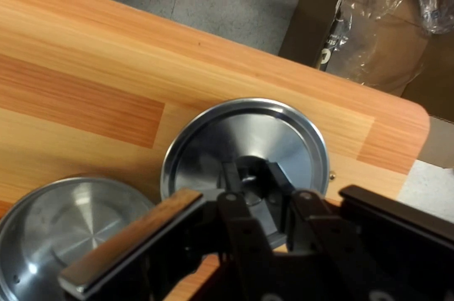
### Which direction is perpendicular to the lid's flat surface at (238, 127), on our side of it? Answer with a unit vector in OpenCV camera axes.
x=0.14, y=0.26, z=-0.96

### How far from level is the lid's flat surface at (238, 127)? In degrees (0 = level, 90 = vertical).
1 degree.

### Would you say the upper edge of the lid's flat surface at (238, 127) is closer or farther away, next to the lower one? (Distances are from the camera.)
Closer.

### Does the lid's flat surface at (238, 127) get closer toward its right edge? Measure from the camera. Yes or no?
No.

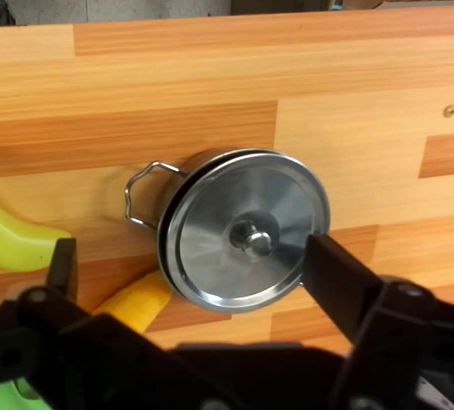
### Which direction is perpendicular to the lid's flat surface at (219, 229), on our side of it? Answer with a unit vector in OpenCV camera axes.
x=0.37, y=0.32, z=-0.87

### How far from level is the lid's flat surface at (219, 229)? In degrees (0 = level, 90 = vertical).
2 degrees.

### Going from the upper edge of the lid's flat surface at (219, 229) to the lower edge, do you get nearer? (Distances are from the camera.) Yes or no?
No.

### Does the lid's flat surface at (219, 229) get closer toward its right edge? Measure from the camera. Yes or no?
No.

